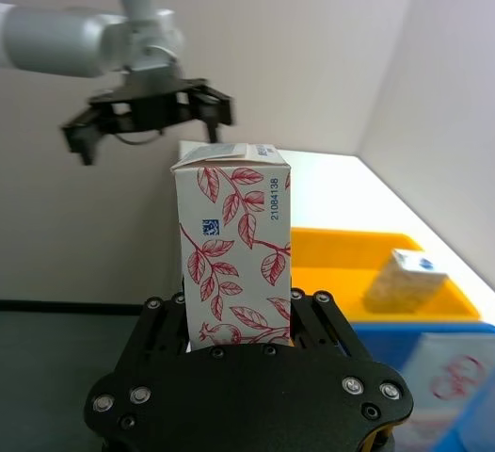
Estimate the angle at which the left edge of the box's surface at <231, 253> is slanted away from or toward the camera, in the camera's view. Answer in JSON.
{"direction": "toward", "degrees": 1}
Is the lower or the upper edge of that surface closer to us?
upper
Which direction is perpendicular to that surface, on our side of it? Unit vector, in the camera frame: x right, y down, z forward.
(0.06, 0.29, -0.95)
